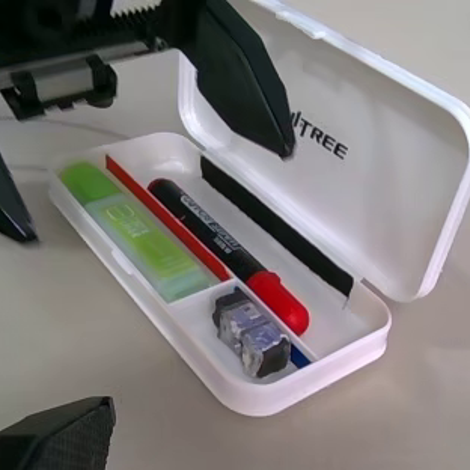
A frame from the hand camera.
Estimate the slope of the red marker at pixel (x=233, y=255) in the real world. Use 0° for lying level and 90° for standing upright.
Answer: 3°
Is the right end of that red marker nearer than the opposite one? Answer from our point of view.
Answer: yes
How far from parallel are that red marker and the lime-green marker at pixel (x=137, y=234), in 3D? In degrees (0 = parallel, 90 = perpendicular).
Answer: 1°
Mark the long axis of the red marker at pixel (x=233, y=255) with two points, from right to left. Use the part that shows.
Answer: (x=308, y=326) and (x=154, y=179)
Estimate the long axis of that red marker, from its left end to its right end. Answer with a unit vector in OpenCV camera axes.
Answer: (0.58, 0.52, -0.63)
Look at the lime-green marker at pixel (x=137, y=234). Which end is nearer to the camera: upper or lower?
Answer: lower
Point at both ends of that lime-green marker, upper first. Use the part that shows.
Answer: (x=70, y=163) and (x=199, y=299)
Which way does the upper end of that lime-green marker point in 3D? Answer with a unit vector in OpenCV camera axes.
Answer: (-0.57, -0.51, 0.64)
